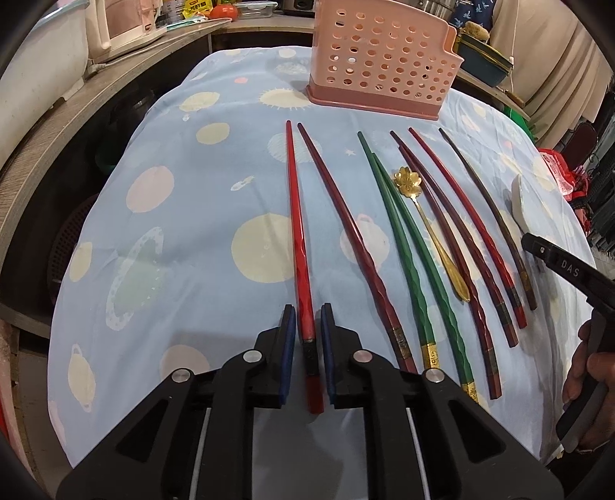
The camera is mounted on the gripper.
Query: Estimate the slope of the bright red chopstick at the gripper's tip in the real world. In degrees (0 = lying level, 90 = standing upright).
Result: 1 degree.
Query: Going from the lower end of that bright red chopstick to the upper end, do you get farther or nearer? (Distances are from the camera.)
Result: Farther.
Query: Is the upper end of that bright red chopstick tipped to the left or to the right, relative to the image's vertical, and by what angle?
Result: Left by 6 degrees.
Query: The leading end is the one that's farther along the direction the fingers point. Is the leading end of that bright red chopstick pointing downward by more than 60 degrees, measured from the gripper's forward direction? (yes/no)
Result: No.
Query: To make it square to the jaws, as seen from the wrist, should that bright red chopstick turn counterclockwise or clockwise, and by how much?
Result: Turn it CW by 8 degrees.
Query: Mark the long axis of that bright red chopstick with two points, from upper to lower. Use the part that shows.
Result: (x=288, y=120) and (x=317, y=414)
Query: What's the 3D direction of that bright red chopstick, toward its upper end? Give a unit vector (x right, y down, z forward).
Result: [-0.10, -0.87, 0.48]
